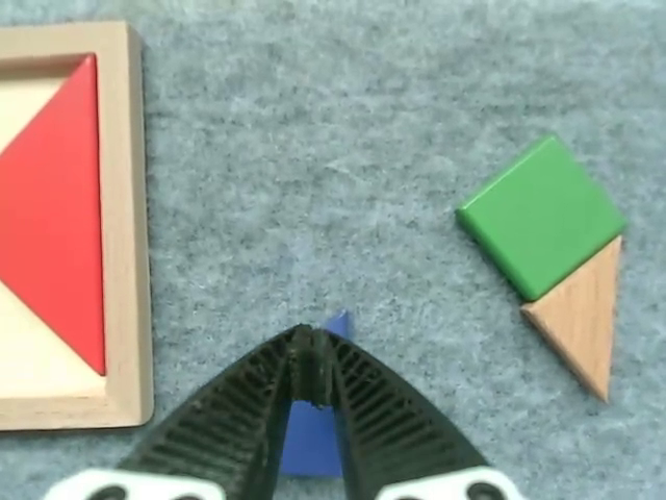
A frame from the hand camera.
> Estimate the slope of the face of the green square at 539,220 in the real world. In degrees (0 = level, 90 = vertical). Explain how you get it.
Normal (right, down, forward): x=-0.04, y=-0.03, z=-1.00
Up: x=-0.06, y=-0.03, z=-1.00
Result: 1 deg
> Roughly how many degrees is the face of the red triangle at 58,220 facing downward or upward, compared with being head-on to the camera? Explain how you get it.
Normal (right, down, forward): x=-0.04, y=-0.03, z=-1.00
Result: 6 deg upward
